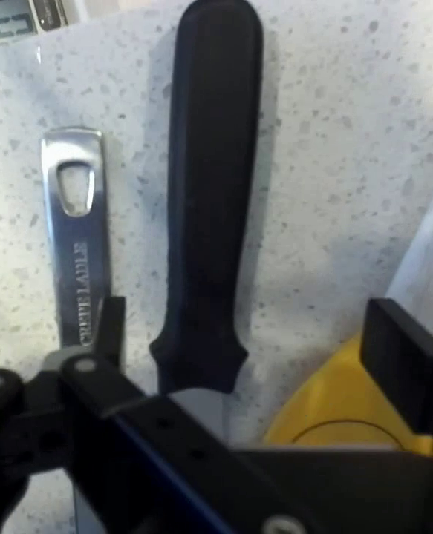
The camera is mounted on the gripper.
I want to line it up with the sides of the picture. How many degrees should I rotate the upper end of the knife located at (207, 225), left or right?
Turn it 5° left.
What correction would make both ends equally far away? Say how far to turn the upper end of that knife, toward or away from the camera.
Turn it 2° away from the camera.
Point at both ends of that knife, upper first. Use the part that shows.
(225, 0) and (189, 435)
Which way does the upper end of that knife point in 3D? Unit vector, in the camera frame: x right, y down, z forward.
[0.08, -0.99, -0.11]
